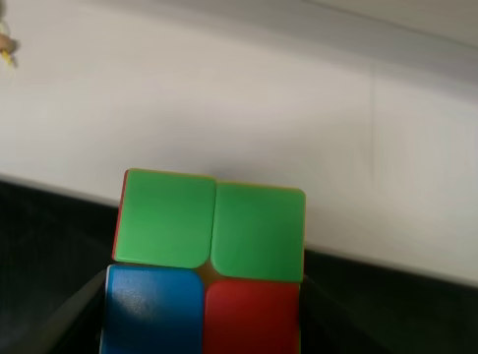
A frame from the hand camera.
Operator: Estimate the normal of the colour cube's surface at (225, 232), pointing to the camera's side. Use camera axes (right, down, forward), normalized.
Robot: [0.15, -0.22, -0.96]
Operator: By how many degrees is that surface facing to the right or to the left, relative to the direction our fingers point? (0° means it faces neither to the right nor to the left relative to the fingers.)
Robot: 3 degrees right
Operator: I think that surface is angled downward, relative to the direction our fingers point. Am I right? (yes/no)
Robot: no
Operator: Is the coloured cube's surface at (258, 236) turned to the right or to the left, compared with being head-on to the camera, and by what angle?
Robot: 12 degrees right
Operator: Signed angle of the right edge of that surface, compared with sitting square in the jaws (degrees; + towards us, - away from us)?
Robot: -2
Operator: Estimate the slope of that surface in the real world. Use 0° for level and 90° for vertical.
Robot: 10 degrees
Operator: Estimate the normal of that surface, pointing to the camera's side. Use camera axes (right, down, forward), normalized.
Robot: [0.15, -0.23, -0.96]
